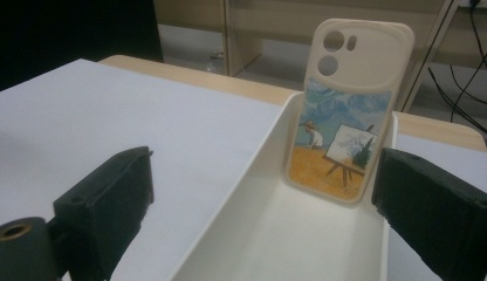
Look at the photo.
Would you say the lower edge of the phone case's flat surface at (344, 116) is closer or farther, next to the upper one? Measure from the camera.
farther
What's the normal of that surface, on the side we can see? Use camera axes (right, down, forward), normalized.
(-0.45, 0.25, -0.86)
